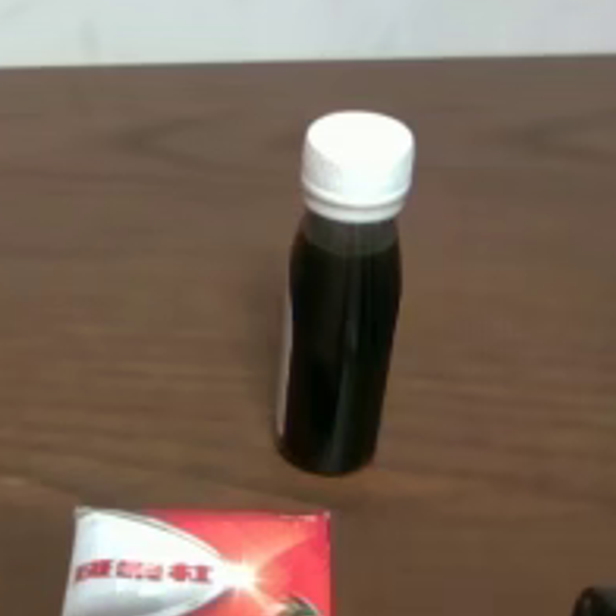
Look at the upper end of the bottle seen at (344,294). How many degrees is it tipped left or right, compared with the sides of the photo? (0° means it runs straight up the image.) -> 6 deg right
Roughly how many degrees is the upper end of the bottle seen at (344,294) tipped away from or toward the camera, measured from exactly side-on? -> 34 deg toward the camera
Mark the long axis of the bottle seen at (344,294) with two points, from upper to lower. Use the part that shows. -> (364,113) and (324,473)
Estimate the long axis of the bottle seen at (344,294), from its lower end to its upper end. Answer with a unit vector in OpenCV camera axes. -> x=0.08, y=-0.83, z=-0.55
